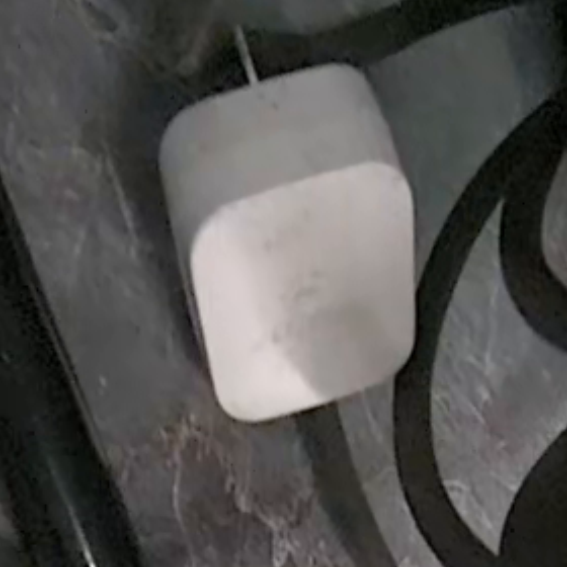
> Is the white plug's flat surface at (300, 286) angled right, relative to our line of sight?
Yes.
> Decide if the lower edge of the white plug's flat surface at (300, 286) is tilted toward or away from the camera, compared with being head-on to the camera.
Away.
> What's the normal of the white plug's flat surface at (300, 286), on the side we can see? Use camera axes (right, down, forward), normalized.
(0.22, 0.66, -0.71)
